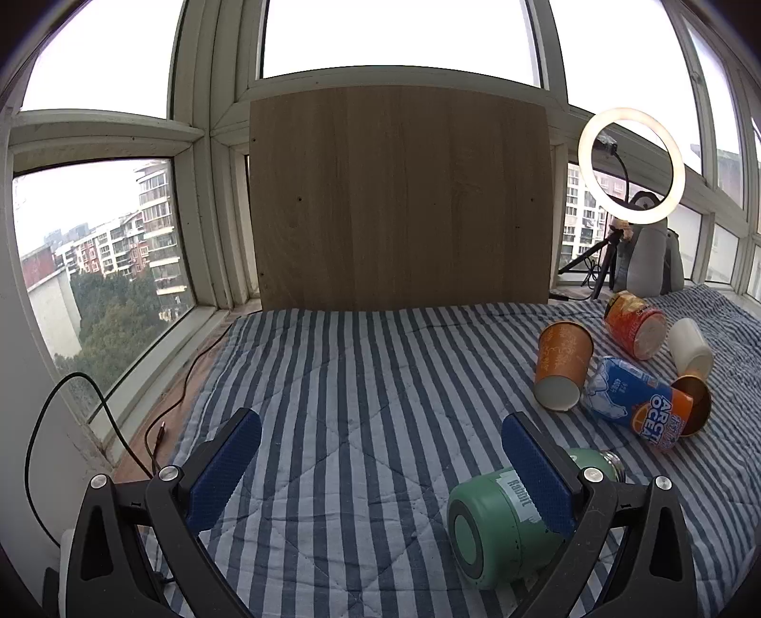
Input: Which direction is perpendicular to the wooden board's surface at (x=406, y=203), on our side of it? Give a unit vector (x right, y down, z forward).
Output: (0.05, 0.29, -0.95)
